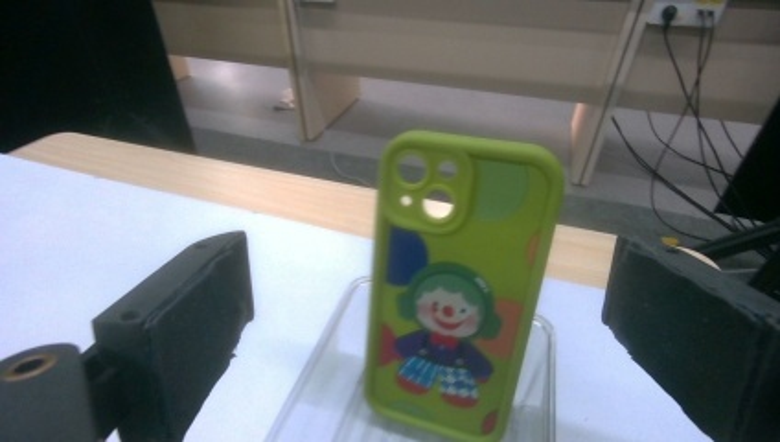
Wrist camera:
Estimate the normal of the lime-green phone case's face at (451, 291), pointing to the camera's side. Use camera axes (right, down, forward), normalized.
[-0.28, 0.30, -0.91]

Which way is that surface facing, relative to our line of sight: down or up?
down

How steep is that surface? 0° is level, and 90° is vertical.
71°

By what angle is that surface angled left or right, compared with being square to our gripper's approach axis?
16° left

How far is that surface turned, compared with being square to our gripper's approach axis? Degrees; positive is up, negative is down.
-1

